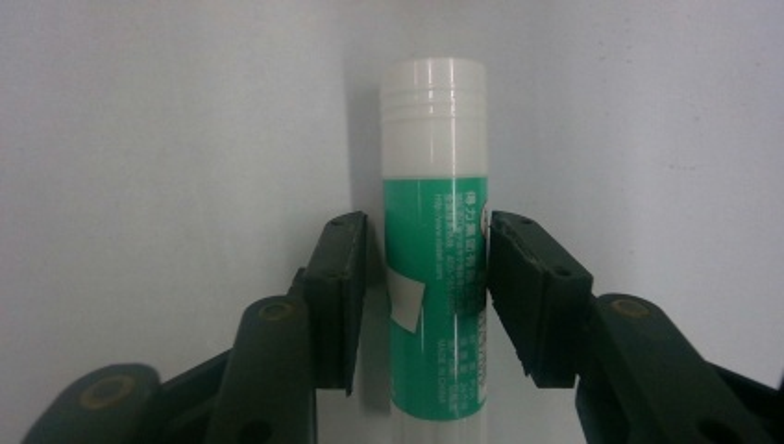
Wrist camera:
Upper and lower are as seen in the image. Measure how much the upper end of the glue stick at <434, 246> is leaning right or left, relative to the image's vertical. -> Left by 2°
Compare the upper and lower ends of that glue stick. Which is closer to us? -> Upper
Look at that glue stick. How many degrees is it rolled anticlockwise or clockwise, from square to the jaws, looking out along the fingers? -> Anticlockwise by 3°
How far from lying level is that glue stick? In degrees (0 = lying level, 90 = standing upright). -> 2°
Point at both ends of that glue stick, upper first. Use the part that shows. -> <428, 59> and <441, 443>
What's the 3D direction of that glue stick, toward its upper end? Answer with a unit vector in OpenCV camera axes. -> [-0.04, -1.00, -0.09]
